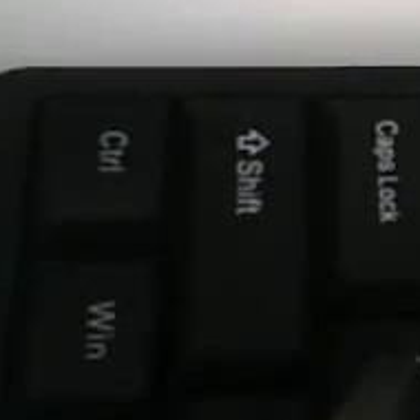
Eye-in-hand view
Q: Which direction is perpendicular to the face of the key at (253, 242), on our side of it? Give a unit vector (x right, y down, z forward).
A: [-0.09, -0.41, -0.91]
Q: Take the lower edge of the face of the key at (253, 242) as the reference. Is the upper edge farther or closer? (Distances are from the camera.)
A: Farther.
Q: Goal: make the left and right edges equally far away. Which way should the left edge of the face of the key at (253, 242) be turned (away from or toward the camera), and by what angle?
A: Turn it 3° toward the camera.
